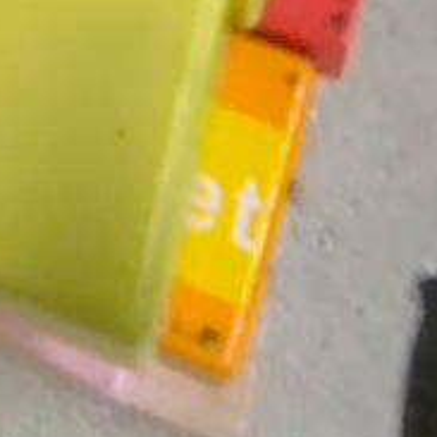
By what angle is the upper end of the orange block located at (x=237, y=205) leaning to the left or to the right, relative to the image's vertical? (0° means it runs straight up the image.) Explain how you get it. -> Ends: upper (x=273, y=44); lower (x=200, y=375)
Result: Right by 12°.
